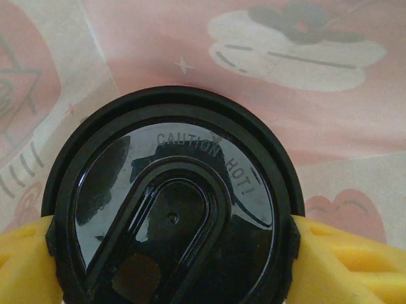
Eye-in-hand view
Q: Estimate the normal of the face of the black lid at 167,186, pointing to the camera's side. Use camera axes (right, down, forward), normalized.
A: [0.14, -0.15, -0.98]
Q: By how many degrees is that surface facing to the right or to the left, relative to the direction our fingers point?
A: Right by 4 deg
